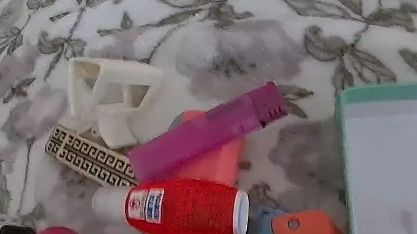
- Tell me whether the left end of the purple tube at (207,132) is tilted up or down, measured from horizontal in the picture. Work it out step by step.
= Ends: left (133,171); right (282,96)
Result: down
